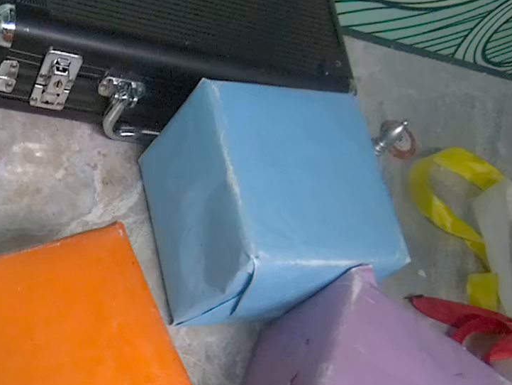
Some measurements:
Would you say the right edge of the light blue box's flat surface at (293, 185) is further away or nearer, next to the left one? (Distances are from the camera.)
Further away

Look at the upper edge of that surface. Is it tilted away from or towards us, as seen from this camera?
Away

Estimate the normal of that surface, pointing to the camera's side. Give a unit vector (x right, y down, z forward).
x=0.59, y=-0.54, z=-0.59

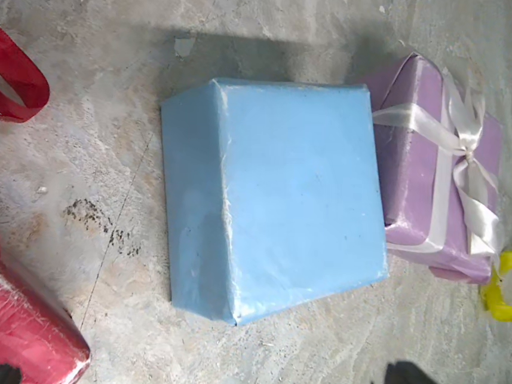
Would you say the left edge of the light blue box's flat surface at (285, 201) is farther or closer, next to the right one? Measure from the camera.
Closer

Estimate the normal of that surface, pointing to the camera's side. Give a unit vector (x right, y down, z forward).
x=0.57, y=-0.02, z=-0.82

